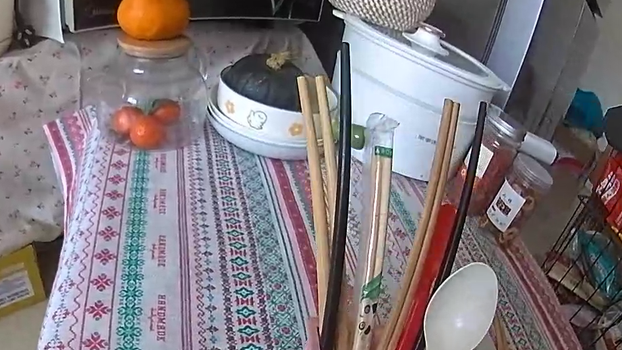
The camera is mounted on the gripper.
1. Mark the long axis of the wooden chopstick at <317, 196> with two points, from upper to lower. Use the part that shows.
<301, 75> and <325, 317>
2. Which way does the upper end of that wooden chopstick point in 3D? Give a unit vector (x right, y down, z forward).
[-0.09, -1.00, -0.01]
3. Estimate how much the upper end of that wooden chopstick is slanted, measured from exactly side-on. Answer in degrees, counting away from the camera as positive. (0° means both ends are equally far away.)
-4
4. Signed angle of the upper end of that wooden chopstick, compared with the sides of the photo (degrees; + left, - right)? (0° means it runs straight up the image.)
6
